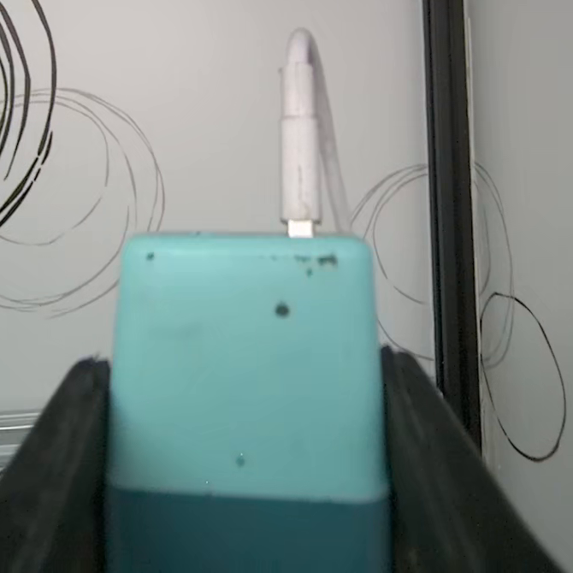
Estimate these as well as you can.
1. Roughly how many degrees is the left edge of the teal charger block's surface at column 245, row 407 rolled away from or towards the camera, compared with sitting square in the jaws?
5 degrees away
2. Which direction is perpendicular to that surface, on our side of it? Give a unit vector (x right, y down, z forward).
(0.00, 0.04, -1.00)
